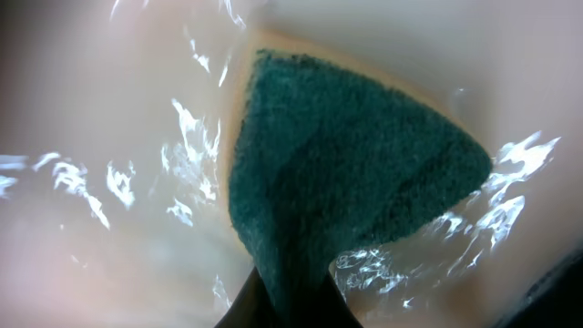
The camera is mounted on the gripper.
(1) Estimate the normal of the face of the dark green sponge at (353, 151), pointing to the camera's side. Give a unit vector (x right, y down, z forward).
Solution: x=0.17, y=0.24, z=-0.96
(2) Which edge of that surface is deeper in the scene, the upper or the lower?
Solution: the lower edge
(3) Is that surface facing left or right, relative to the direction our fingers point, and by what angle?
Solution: 10° right
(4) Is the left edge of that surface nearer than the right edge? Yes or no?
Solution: yes
